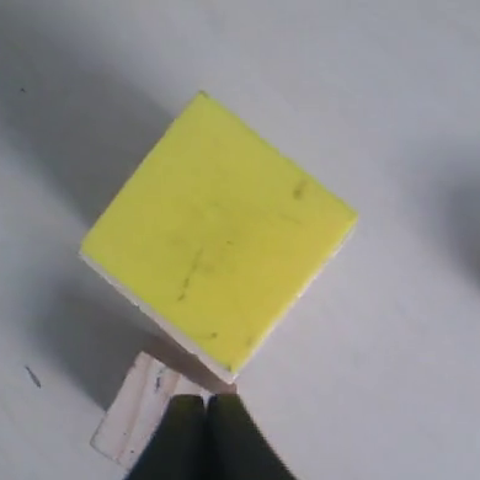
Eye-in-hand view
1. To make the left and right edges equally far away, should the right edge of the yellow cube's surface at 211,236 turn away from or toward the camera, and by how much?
Turn it 5 degrees away from the camera
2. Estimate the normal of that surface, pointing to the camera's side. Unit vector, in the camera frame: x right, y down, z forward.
(-0.05, -0.04, -1.00)
